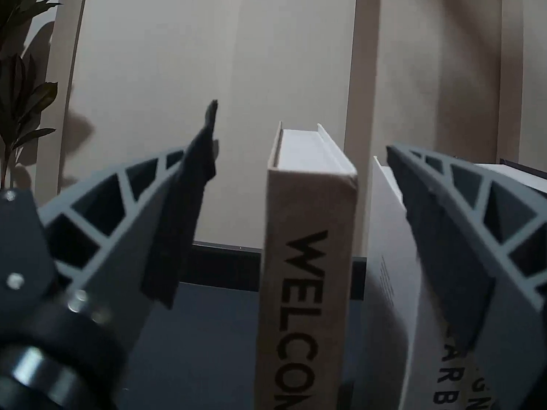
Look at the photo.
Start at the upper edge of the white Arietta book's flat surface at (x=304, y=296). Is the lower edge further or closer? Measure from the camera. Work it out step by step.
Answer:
Normal (right, down, forward): x=-0.04, y=0.32, z=-0.95
Result: further
